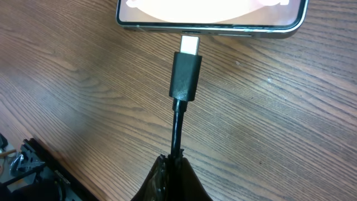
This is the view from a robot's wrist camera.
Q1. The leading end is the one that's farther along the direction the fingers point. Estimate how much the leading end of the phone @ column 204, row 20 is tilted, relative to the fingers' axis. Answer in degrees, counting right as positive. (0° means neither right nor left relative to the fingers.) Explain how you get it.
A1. Ends: left column 116, row 18; right column 303, row 23
Axis, right to left (right, down, forward): (-0.90, -0.20, 0.38)
Fingers: (0.00, -0.42, 0.91)
Result: -65

